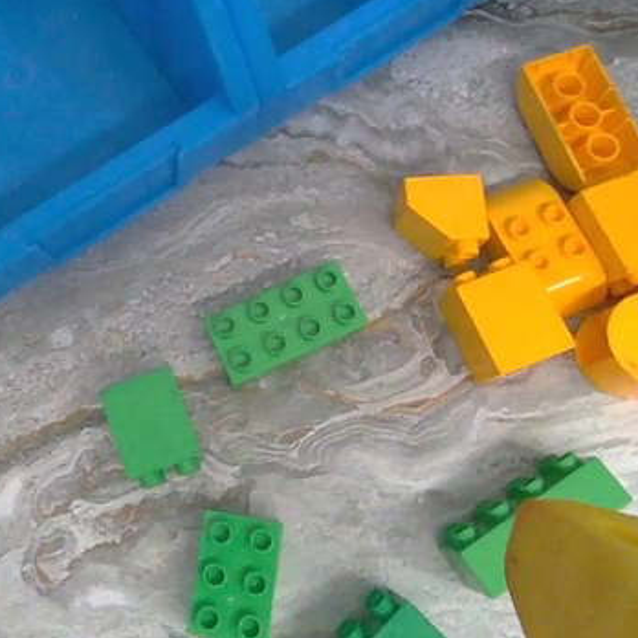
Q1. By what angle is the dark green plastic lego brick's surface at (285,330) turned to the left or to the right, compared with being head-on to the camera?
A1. 4 deg right

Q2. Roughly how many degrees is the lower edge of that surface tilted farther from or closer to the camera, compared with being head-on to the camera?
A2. 12 deg closer

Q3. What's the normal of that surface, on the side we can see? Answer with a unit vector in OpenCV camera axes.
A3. [0.10, -0.22, -0.97]

